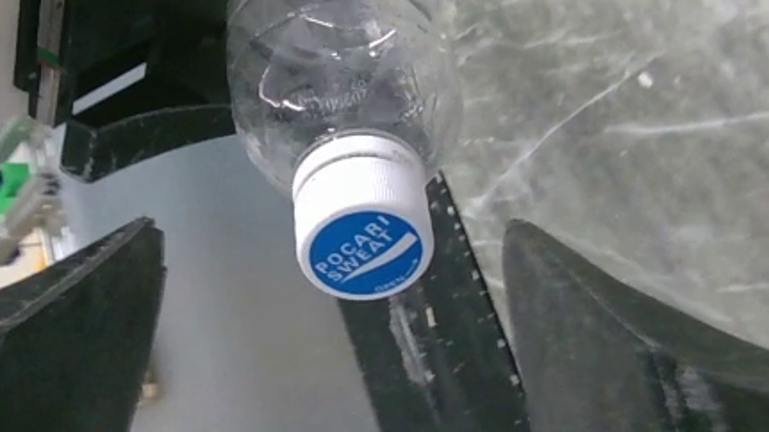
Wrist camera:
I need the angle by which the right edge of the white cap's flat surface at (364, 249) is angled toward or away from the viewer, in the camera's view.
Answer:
away from the viewer by 3°
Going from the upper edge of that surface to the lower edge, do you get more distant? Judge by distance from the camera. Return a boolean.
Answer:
true
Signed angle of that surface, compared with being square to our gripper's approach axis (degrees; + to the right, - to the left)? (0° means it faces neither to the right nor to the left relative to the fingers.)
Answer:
3
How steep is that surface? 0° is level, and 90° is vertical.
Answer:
54°
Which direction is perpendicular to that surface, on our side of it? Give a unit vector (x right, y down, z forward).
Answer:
[0.06, 0.56, -0.83]
